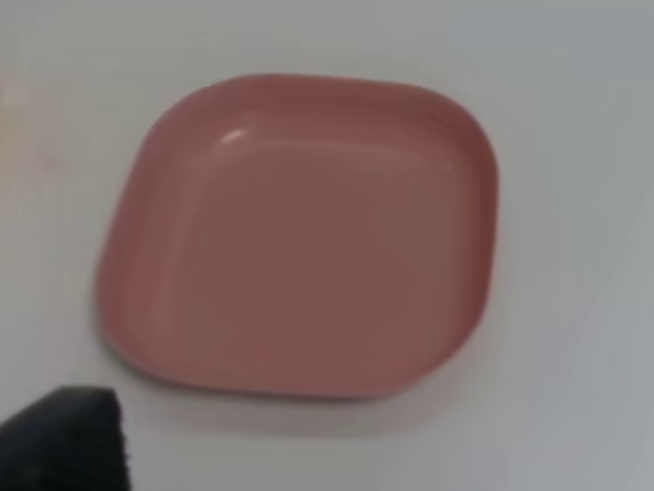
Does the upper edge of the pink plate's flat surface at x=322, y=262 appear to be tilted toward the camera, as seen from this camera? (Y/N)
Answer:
N
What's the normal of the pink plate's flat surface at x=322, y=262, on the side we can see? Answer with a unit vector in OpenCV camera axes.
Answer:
[-0.08, -0.55, -0.83]
